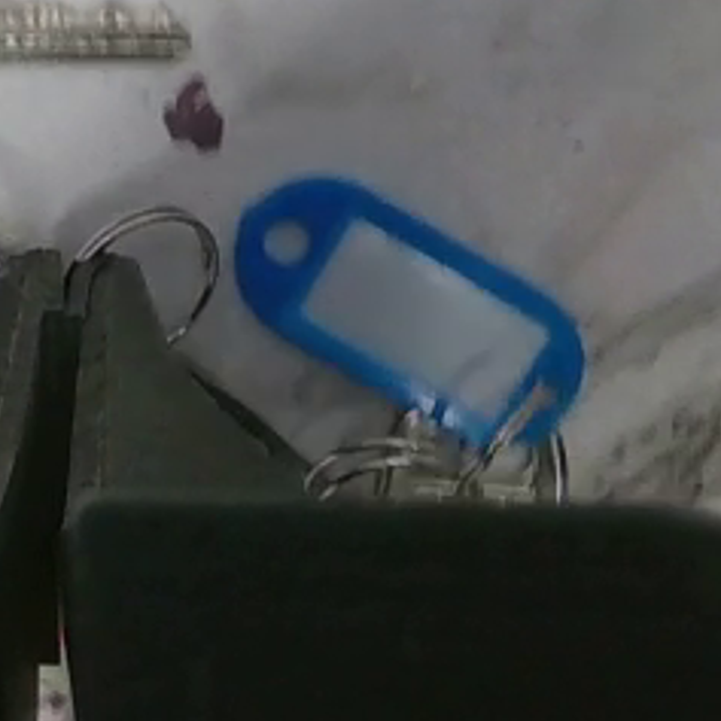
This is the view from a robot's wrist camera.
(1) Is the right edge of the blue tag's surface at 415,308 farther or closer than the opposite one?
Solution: farther
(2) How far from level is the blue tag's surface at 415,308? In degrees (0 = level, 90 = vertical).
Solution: 2 degrees
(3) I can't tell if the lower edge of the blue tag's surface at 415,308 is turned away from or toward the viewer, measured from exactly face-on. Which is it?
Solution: away from the viewer
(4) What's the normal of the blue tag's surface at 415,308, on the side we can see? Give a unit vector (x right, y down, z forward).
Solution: [0.15, 0.32, -0.93]
